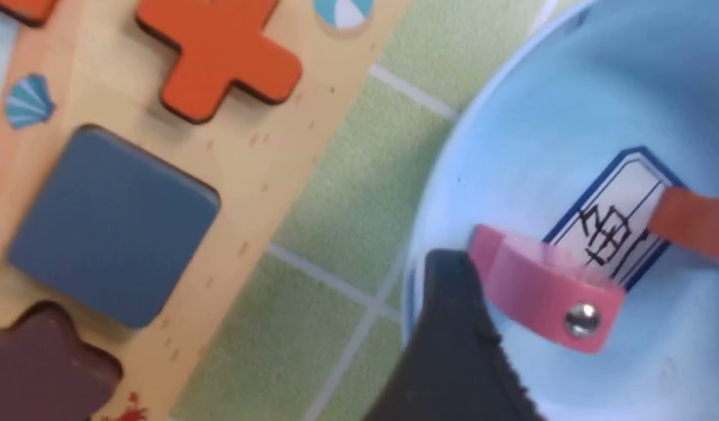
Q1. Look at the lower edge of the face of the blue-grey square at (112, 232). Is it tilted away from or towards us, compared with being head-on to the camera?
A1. away from us

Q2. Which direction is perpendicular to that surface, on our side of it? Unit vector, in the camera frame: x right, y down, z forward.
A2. x=0.10, y=0.15, z=-0.98

